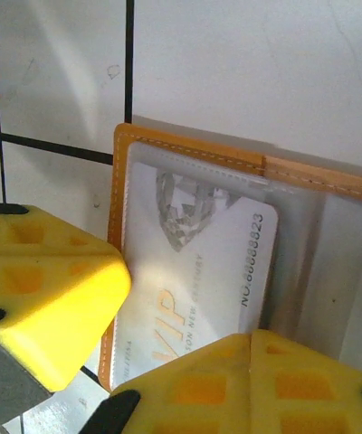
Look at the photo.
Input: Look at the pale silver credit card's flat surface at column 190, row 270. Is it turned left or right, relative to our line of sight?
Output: left
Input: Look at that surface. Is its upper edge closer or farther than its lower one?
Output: closer
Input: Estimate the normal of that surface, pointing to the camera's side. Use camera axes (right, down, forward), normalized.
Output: [-0.71, 0.13, -0.70]
